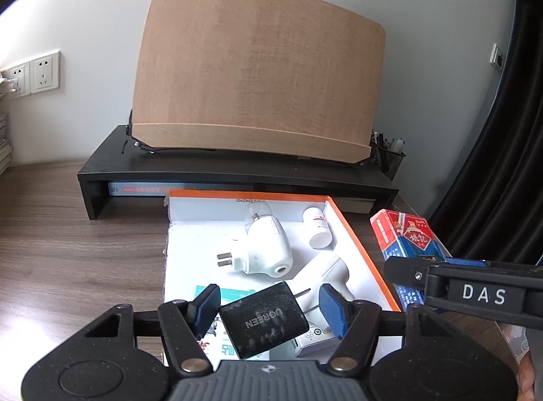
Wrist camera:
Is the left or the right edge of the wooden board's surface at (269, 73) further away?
the right edge
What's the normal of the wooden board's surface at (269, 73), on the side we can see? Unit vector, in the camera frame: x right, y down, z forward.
x=0.25, y=0.34, z=-0.91
